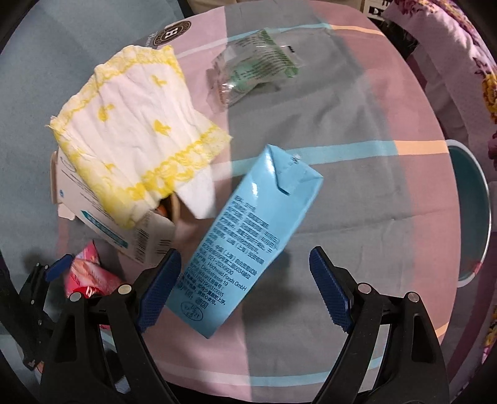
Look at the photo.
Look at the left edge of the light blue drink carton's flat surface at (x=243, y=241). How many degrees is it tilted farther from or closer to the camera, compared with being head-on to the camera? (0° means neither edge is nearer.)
6° farther from the camera.

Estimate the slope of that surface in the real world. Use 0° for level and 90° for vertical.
7°.

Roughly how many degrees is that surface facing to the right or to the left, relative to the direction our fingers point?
6° to the left.

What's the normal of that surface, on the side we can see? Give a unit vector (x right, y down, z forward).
(-0.08, -0.17, -0.98)

